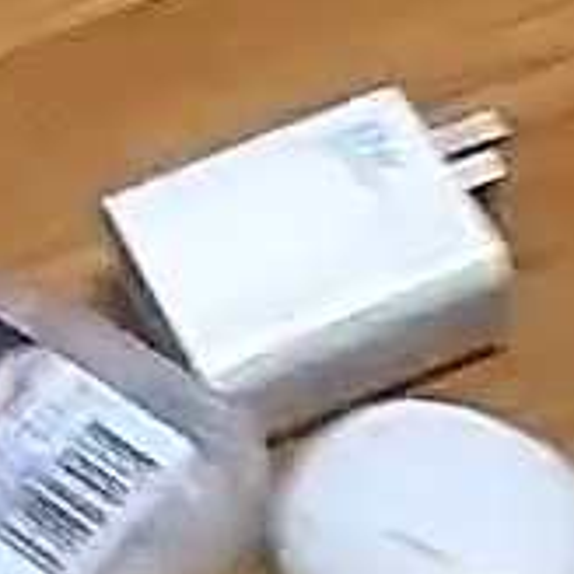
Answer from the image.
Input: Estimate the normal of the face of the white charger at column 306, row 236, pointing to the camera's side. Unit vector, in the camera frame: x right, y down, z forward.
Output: x=-0.05, y=-0.52, z=-0.85
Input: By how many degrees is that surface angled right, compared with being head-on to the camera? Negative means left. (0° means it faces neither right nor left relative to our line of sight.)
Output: -3
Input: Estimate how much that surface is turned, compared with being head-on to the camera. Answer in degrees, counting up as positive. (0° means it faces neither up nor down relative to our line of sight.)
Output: 33
